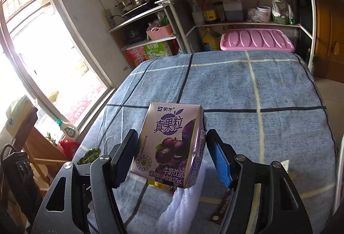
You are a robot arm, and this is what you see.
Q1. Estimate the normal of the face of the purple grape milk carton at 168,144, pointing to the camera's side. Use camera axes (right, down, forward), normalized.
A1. x=-0.32, y=-0.39, z=-0.86

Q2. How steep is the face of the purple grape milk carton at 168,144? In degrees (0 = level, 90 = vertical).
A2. 13°.

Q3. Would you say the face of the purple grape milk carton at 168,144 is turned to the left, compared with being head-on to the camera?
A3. Yes.

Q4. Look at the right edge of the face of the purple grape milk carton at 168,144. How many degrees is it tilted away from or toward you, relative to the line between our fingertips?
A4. 20° toward.

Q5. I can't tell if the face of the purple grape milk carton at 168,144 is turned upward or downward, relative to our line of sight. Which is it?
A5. Up.

